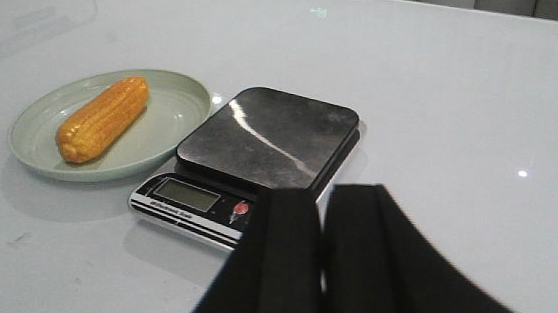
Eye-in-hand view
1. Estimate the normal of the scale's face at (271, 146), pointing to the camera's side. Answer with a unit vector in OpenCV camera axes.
[-0.03, -0.79, -0.61]
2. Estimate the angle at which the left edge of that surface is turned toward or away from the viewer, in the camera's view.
away by 4°
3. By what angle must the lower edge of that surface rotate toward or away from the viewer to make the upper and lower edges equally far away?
turn it away from the viewer by 53°
